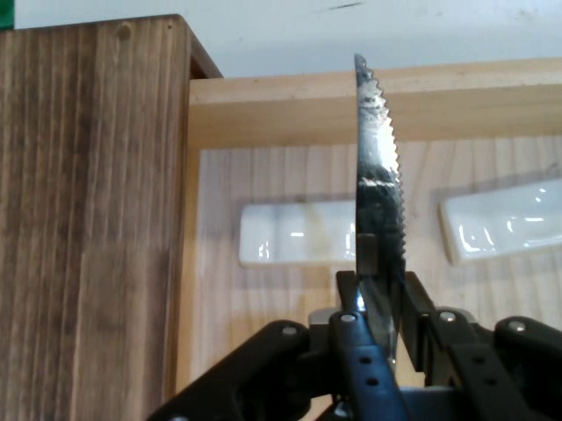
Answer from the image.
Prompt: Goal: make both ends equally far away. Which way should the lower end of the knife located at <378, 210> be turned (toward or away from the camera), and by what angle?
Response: Turn it 5° toward the camera.

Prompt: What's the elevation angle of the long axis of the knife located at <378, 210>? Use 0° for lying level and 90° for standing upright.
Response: 15°.

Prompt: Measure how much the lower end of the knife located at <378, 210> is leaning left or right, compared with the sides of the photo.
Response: 2° right.

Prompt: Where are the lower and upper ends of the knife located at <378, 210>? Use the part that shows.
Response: <384, 367> and <373, 53>

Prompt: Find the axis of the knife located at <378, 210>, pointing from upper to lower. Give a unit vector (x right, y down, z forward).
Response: [0.05, 1.00, 0.07]

